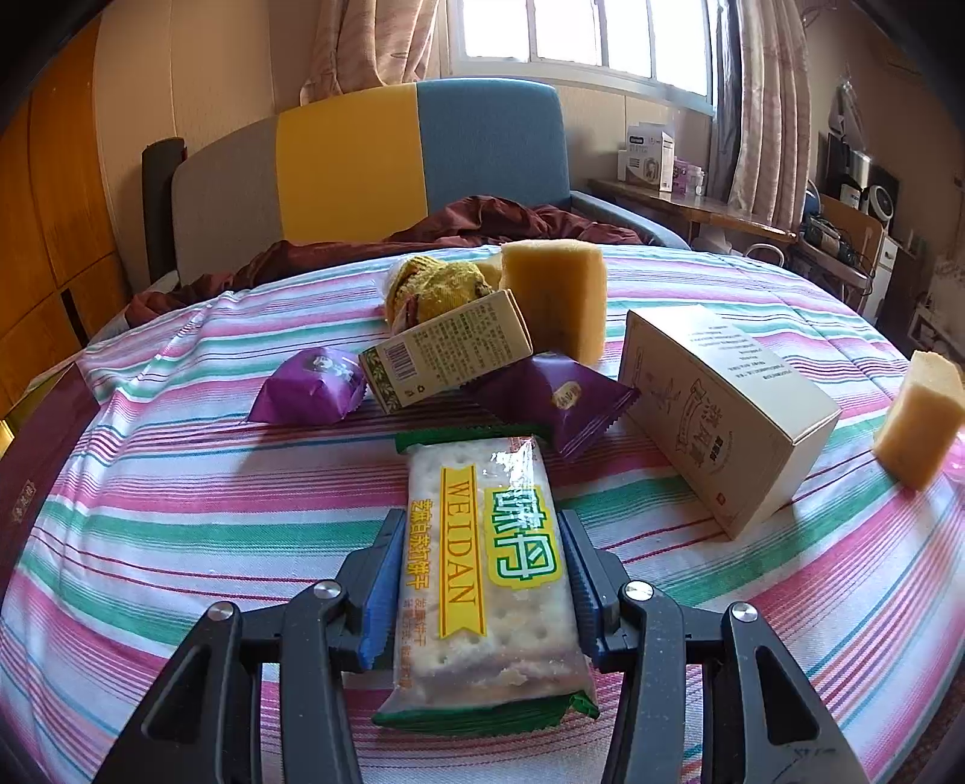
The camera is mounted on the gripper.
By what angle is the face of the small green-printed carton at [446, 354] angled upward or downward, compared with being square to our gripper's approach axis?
down by 1 degree
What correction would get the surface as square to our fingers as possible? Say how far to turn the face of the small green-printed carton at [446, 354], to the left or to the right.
turn it right by 2 degrees
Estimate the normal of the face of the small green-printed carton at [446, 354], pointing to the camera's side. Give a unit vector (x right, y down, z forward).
x=-0.02, y=0.20, z=-0.98
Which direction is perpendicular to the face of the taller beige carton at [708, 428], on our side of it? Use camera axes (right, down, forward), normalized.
x=-0.96, y=0.15, z=-0.22
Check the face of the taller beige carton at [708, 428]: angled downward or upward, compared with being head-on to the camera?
down
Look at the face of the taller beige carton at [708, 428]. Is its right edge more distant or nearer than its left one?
nearer
